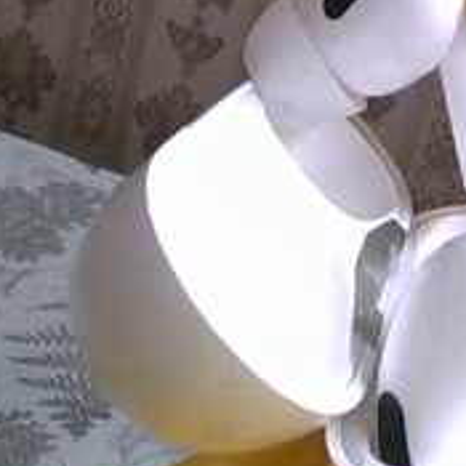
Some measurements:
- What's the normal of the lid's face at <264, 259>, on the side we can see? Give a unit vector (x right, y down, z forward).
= (0.69, -0.55, -0.47)
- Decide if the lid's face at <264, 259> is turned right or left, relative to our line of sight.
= Right
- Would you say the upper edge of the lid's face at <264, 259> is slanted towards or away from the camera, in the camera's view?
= Away
